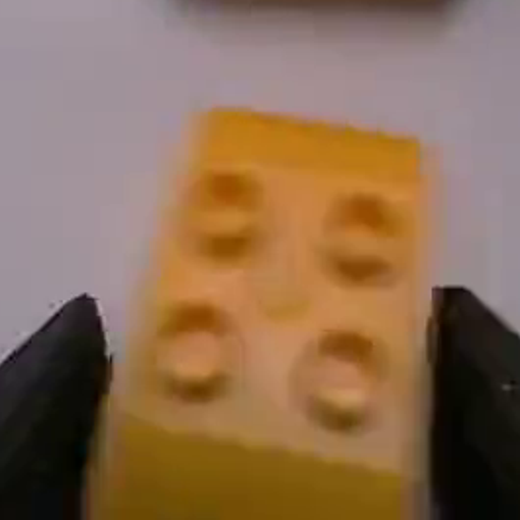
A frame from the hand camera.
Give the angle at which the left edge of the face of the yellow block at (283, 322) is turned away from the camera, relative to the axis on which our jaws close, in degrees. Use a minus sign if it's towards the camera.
-1

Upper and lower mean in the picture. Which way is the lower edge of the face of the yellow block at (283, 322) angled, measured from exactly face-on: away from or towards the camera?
Towards.

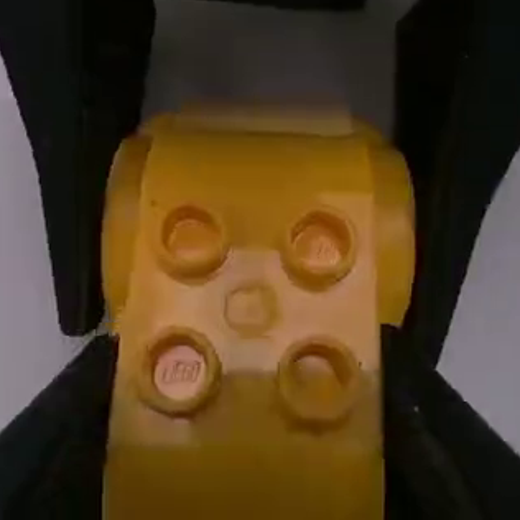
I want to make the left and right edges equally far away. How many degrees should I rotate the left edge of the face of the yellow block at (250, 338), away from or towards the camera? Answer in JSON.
{"turn": "none", "degrees": 0}

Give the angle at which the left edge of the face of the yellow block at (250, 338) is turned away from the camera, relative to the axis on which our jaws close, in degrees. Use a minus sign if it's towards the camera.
0

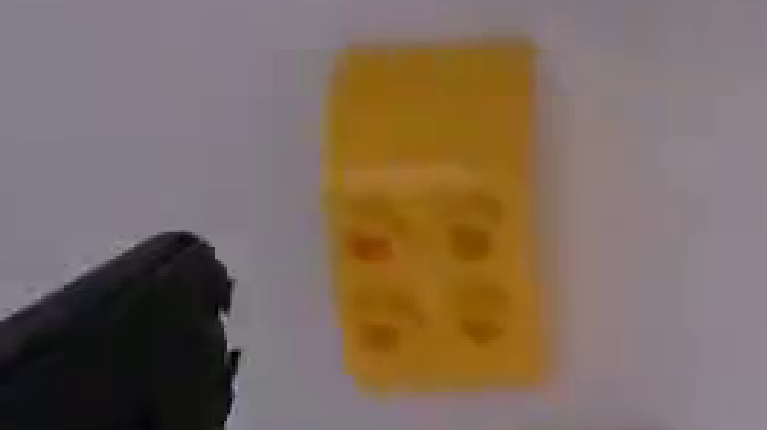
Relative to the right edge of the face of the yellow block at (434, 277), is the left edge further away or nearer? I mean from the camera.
Further away.

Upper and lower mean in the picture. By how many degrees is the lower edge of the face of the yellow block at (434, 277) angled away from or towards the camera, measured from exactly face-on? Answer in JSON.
{"direction": "away", "degrees": 33}

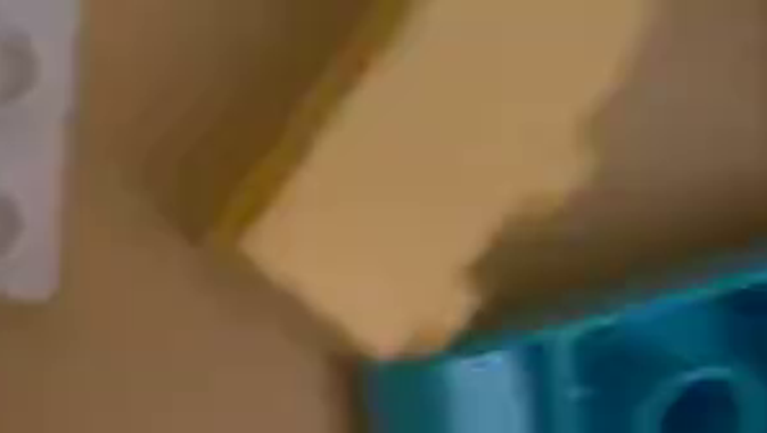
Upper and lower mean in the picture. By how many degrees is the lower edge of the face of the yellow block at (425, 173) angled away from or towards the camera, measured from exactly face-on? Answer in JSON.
{"direction": "towards", "degrees": 2}

